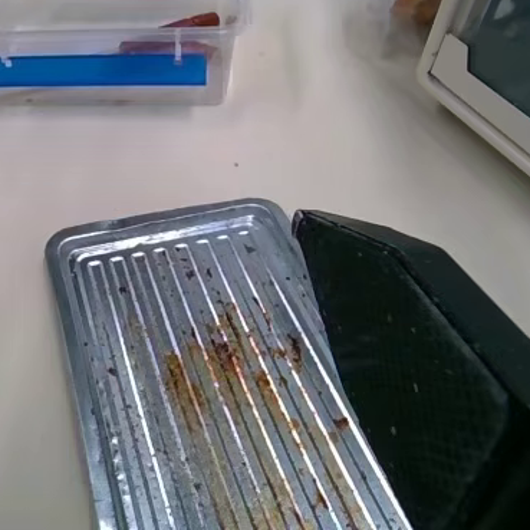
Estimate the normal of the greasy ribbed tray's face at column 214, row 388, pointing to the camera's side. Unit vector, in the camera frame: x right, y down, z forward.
x=0.17, y=-0.57, z=-0.81
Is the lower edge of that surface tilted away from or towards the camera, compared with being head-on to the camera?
towards
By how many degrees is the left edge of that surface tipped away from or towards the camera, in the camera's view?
towards by 7 degrees
